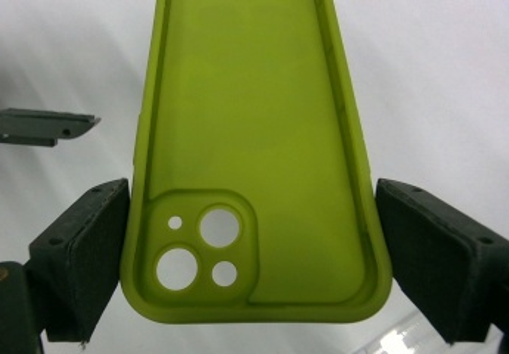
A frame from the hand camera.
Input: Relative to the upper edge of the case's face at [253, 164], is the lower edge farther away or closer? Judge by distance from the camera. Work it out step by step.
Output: Normal (right, down, forward): (0.11, -0.41, -0.91)
Result: Closer.
